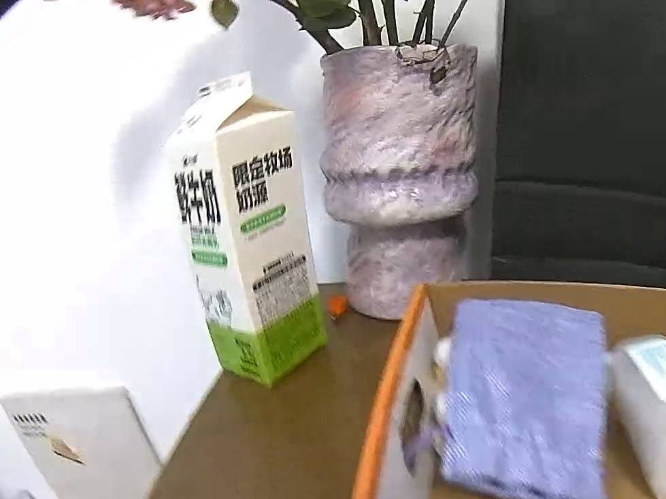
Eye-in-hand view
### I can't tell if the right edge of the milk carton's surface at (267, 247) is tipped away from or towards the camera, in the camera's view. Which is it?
away

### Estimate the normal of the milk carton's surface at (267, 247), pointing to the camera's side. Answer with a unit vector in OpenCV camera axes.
[0.72, 0.13, -0.69]

